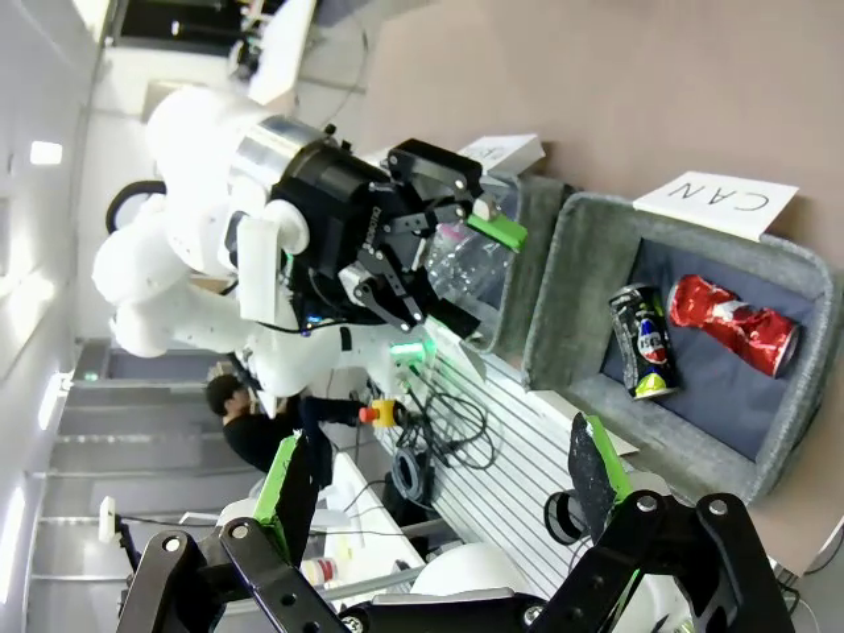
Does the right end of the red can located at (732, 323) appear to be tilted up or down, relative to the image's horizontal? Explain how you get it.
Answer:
Ends: right (791, 357); left (671, 291)
Result: down
